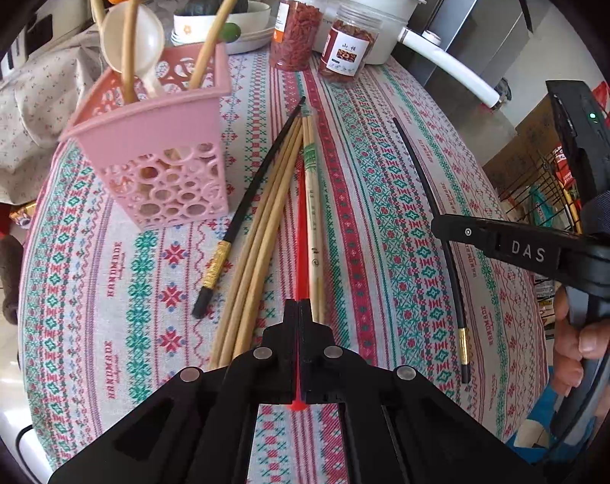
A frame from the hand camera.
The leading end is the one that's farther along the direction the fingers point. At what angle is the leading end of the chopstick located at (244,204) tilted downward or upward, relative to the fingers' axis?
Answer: upward by 48 deg
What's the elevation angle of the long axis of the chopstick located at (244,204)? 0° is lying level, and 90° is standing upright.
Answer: 1 deg
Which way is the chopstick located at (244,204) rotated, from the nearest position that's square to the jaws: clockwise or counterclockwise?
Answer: clockwise
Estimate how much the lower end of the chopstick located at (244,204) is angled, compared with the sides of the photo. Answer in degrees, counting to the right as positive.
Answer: -26
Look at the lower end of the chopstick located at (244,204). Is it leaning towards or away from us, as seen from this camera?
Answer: towards us
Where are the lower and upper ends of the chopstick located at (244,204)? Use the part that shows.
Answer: (195,318) and (305,97)
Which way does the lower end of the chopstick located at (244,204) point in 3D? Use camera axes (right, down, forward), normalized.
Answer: x=-0.26, y=0.85, z=-0.46
